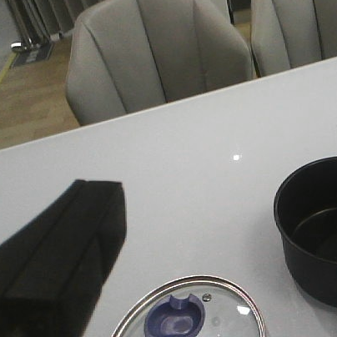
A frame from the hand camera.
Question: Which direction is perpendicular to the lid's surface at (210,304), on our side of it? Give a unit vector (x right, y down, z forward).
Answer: [-0.27, -0.74, -0.62]

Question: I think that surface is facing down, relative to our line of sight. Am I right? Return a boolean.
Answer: false

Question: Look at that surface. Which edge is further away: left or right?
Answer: left

